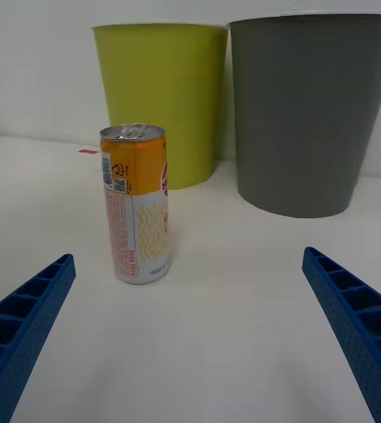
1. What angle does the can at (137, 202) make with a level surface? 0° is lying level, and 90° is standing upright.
89 deg
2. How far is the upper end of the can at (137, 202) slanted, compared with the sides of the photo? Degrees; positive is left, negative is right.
3
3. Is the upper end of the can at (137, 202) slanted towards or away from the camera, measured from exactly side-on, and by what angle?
27 deg towards the camera
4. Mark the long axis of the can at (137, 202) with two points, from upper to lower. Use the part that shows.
(133, 124) and (141, 283)
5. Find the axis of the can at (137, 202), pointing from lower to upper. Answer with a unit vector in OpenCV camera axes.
(0.01, -0.89, -0.45)
